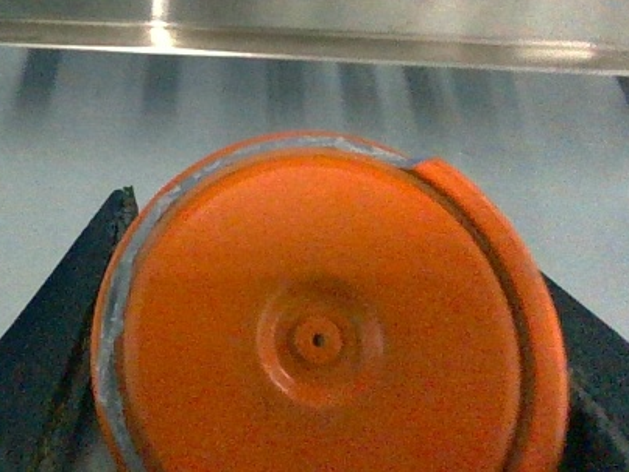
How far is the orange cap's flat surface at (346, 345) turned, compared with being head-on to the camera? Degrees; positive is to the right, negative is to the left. 11
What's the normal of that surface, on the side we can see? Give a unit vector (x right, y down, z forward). (0.15, -0.02, -0.99)
